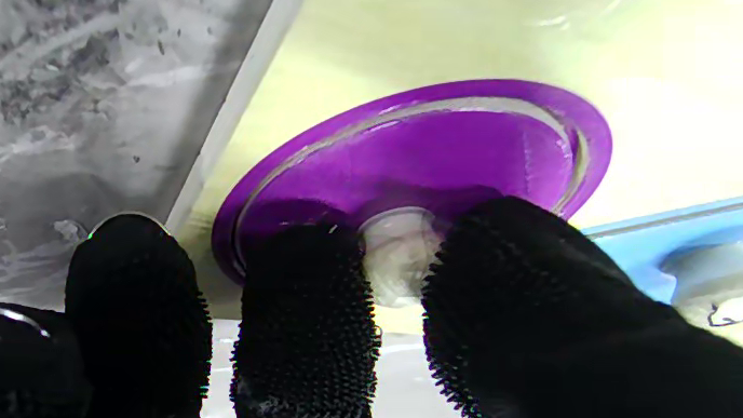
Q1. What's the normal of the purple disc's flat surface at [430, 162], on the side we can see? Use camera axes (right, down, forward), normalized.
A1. x=0.21, y=0.78, z=-0.59

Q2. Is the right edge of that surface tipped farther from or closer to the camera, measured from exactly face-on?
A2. farther

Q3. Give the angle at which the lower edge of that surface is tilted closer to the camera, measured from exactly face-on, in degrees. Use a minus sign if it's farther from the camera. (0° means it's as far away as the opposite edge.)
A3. -50

